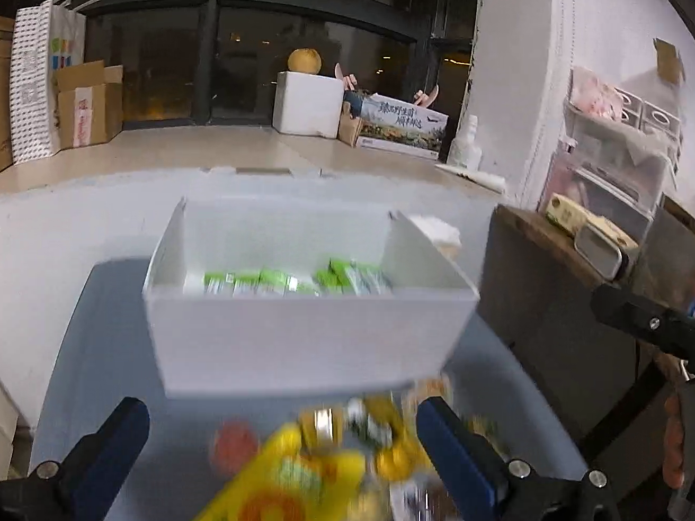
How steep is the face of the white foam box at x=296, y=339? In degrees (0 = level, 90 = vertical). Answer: 89 degrees
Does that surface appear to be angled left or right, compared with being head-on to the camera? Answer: right
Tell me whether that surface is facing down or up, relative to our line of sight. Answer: down
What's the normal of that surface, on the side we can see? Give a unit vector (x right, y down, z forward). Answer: (0.28, 0.53, -0.80)
